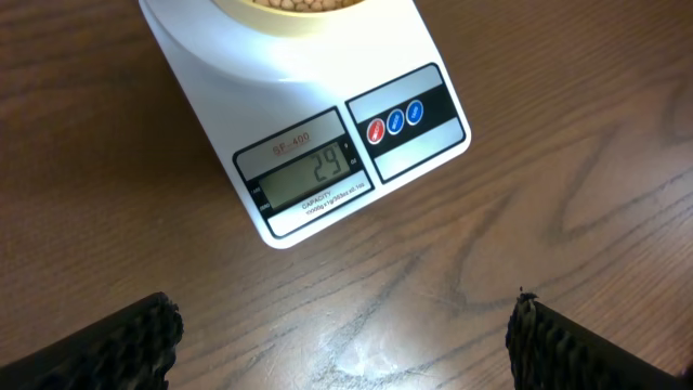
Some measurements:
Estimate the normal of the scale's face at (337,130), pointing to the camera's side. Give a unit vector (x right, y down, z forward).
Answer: (0.25, 0.03, -0.97)
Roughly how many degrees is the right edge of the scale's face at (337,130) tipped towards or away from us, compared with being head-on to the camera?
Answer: Away by 13°
